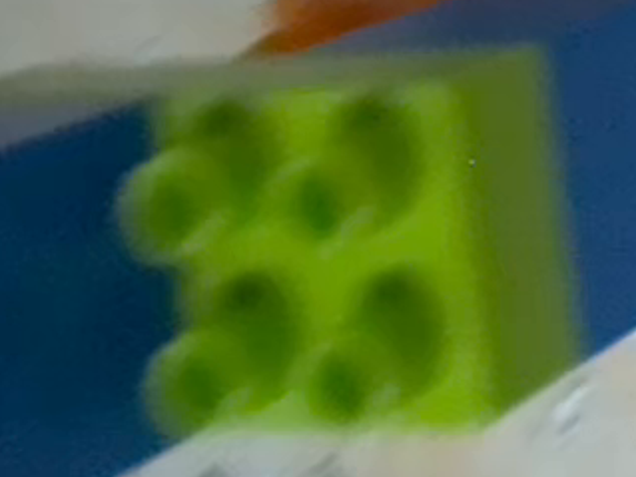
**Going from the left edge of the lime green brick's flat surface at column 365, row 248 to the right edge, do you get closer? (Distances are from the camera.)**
yep

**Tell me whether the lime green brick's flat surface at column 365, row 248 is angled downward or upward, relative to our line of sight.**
downward

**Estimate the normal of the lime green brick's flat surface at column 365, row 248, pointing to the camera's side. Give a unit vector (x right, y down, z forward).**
[-0.74, 0.36, -0.56]

